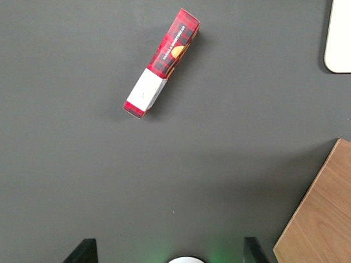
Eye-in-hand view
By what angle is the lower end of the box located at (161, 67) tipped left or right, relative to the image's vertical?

Left by 32 deg

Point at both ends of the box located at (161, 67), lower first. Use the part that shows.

(131, 113) and (193, 16)

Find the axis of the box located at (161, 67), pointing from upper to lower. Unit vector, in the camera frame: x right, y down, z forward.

x=-0.56, y=0.80, z=0.19

